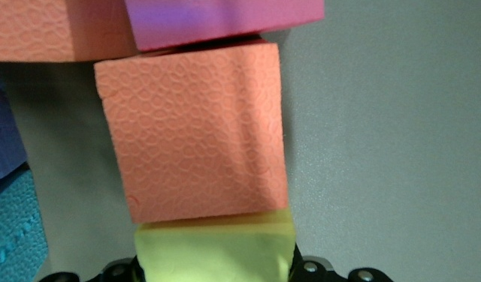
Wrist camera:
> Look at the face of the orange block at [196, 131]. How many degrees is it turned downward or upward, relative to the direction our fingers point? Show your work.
Normal (right, down, forward): x=0.01, y=0.30, z=-0.95
Fingers: x=0.00, y=-0.15, z=0.99
Result: 9 degrees down
